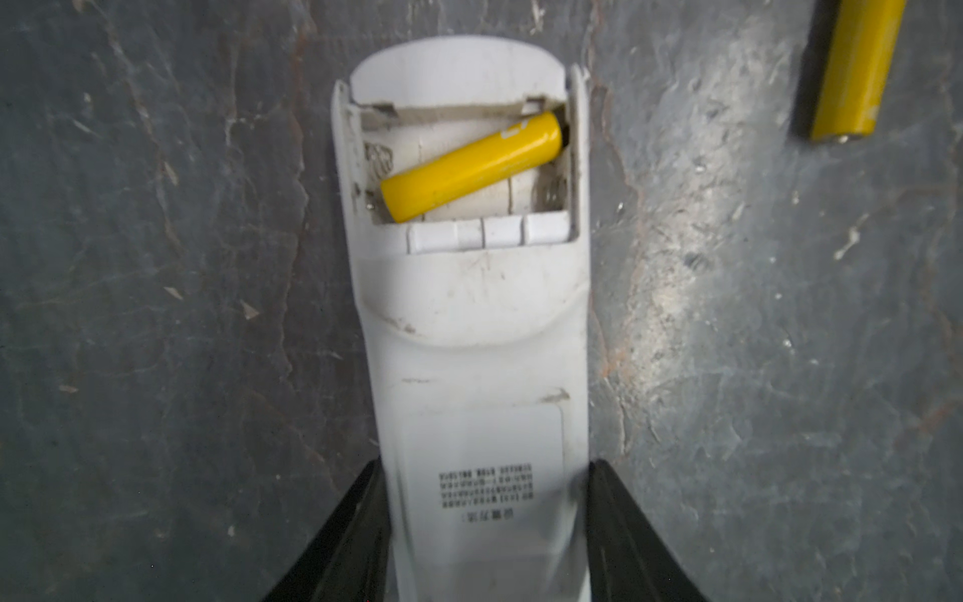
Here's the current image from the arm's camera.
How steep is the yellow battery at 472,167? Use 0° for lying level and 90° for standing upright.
5°

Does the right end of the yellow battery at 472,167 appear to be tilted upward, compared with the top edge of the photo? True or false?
true

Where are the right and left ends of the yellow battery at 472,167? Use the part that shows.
562,129 and 385,204

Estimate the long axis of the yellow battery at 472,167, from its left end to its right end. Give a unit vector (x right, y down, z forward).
[0.93, -0.36, -0.06]

